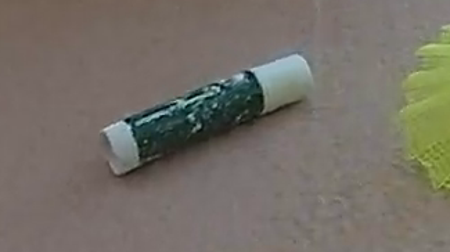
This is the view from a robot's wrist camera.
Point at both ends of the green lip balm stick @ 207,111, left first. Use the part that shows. 105,155 and 311,72
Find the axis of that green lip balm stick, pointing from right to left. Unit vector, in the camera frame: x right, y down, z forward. (-0.87, 0.33, -0.38)
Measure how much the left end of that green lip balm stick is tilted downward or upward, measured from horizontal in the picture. 22 degrees down
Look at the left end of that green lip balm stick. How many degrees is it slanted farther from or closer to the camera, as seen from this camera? 22 degrees closer
